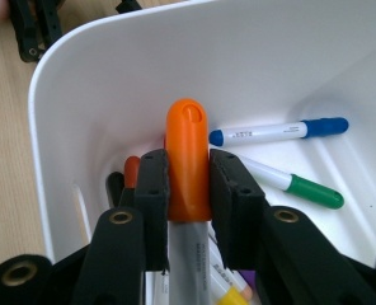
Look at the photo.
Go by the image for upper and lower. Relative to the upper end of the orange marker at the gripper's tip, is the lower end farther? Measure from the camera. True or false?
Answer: false
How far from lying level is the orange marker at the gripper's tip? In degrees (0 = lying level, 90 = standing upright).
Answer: 2 degrees
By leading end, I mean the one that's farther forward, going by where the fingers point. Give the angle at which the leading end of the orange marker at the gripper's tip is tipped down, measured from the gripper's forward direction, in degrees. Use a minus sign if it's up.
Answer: -54
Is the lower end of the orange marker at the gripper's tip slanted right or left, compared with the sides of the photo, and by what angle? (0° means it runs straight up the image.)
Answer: right by 1 degree
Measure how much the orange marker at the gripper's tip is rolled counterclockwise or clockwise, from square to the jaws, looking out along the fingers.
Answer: 0 degrees
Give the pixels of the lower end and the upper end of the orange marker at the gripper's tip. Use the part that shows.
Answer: 189,221 and 187,99
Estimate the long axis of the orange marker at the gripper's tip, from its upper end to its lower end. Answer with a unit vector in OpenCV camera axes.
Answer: x=0.02, y=0.95, z=-0.31
